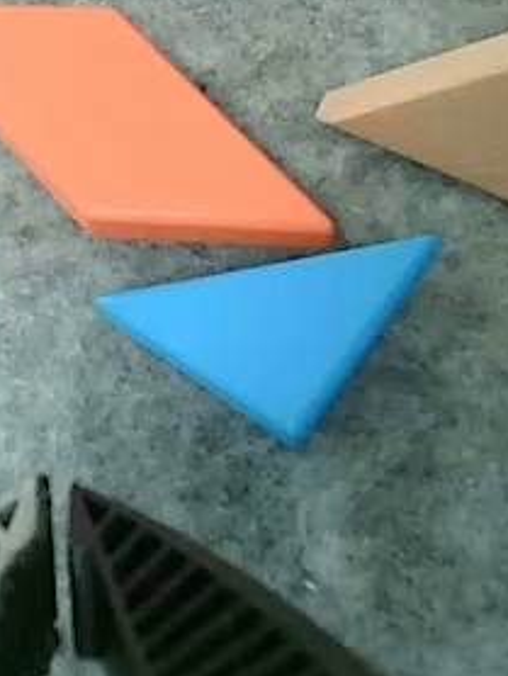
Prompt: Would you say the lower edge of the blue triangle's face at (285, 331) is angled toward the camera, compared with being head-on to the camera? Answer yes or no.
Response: Yes.

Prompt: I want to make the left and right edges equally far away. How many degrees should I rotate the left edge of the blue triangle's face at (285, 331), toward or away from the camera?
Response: Turn it toward the camera by 1°.

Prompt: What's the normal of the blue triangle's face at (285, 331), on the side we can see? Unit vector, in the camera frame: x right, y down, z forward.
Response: (-0.04, -0.29, -0.95)

